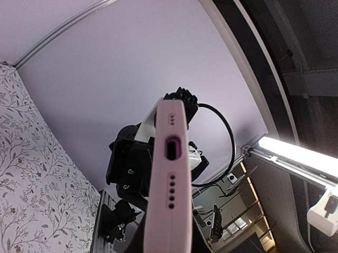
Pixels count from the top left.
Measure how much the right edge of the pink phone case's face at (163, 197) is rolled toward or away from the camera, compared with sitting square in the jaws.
Away by 2 deg.
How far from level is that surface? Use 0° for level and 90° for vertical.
73 deg.
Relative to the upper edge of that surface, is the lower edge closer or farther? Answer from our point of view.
Closer.
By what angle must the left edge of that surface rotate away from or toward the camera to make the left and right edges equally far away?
0 deg.
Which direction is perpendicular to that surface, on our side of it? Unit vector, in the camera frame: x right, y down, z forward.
x=0.03, y=-0.64, z=-0.77
